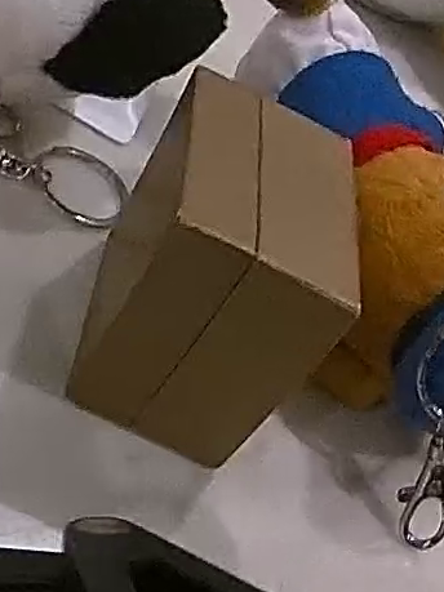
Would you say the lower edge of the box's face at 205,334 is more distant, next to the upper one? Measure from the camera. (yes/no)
Yes
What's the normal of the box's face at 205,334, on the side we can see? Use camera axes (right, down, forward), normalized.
[-0.08, 0.66, -0.75]
